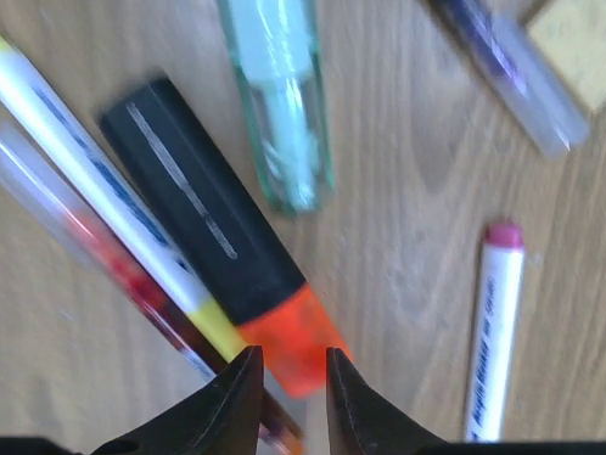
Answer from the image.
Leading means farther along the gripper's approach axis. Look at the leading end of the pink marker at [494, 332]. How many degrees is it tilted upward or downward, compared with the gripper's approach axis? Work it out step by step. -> Ends: upper [506, 220]; lower [481, 445]
Axis, lower to upper (right, down, forward): [-0.04, -0.98, -0.22]
Fingers: [0.01, -0.67, 0.75]
Result: 61 degrees upward
